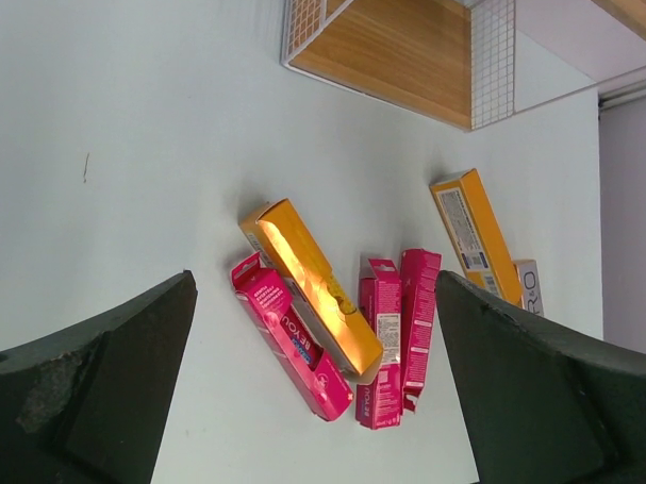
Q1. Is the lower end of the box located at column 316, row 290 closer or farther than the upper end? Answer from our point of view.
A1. farther

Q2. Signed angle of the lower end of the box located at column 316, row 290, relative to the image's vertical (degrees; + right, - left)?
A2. 33

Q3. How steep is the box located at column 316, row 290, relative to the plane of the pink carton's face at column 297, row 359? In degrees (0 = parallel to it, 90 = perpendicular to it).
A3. 0 degrees

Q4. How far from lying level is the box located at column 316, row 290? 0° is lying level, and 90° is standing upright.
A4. 1 degree

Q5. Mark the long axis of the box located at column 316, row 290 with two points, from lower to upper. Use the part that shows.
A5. column 375, row 378 and column 261, row 206

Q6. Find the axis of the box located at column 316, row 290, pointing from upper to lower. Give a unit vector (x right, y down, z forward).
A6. (0.52, 0.82, 0.26)

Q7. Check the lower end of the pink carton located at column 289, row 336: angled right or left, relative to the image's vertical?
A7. right

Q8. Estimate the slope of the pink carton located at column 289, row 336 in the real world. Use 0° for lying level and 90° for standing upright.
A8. 0 degrees

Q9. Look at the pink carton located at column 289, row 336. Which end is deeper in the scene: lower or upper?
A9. the lower end

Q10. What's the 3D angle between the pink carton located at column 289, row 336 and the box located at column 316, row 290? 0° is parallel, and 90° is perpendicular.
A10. 3 degrees

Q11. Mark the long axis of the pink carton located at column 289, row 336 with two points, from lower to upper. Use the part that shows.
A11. column 338, row 416 and column 243, row 261

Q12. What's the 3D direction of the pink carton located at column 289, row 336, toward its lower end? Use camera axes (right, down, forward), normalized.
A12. (0.47, 0.85, 0.23)

